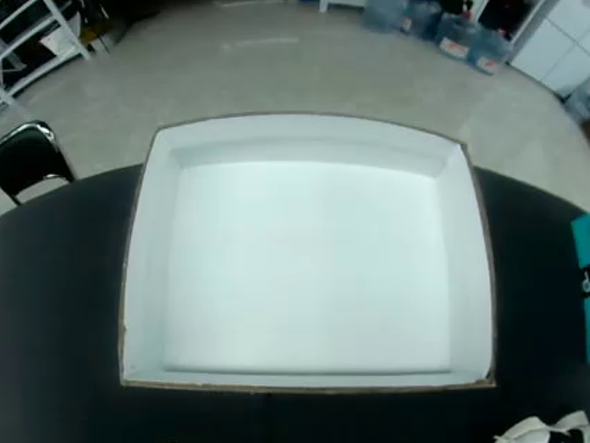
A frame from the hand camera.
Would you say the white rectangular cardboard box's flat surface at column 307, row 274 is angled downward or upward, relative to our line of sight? Up
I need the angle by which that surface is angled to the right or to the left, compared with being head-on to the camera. 4° right
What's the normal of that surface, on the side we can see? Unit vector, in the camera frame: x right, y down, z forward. x=0.02, y=-0.40, z=-0.91
